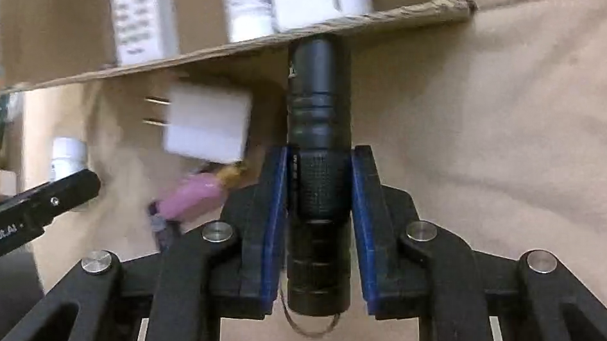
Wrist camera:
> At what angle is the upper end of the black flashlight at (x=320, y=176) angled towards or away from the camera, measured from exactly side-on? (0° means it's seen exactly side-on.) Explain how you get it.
Ends: upper (x=319, y=35); lower (x=321, y=316)
Axis, lower to upper (right, down, forward): (0.00, -1.00, 0.00)
Result: 1 deg towards the camera
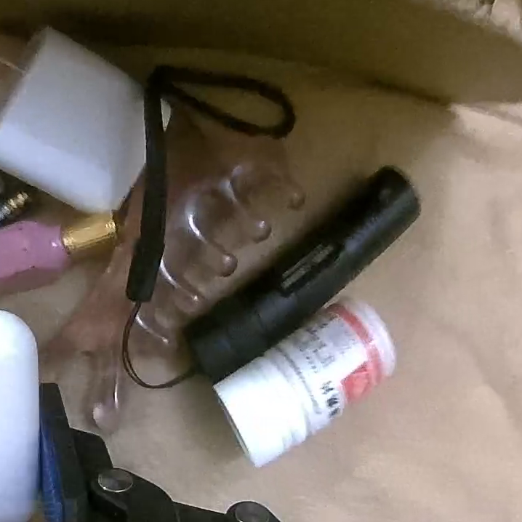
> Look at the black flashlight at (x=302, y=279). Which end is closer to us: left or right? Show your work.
Ends: right (x=408, y=177); left (x=183, y=371)
Axis, left to right (right, down, forward): (0.77, -0.59, 0.22)
Result: The left end
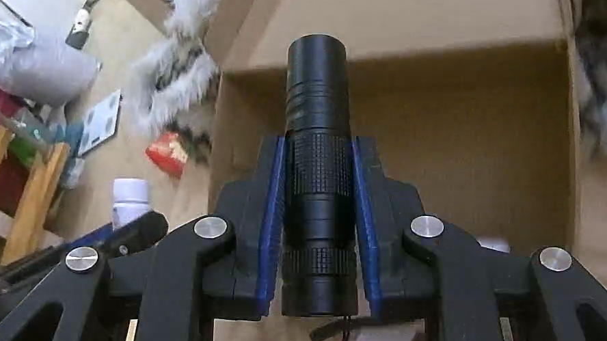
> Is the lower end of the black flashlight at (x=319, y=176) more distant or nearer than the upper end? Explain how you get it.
Ends: lower (x=317, y=316); upper (x=321, y=35)
Axis, upper to lower (right, down, forward): (-0.03, 0.97, -0.26)
Result: Nearer
